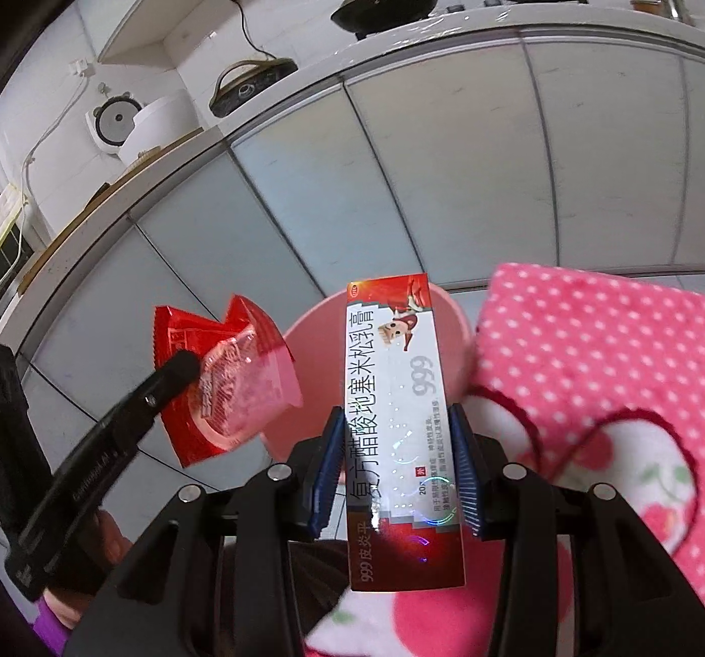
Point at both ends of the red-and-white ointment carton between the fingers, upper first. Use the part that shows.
(390, 275) and (406, 590)
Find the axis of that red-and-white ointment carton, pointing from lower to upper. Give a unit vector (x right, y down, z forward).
[0.03, -0.84, 0.55]
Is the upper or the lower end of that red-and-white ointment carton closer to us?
lower
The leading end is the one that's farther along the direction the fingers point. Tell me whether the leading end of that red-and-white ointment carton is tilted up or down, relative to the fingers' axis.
up
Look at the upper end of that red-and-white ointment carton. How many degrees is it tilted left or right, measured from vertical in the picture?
left by 3°
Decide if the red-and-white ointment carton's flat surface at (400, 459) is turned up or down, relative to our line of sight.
up
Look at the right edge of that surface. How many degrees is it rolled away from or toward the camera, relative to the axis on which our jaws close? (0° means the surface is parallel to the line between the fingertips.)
toward by 5°
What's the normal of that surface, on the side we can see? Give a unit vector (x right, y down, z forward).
[-0.20, -0.54, -0.82]
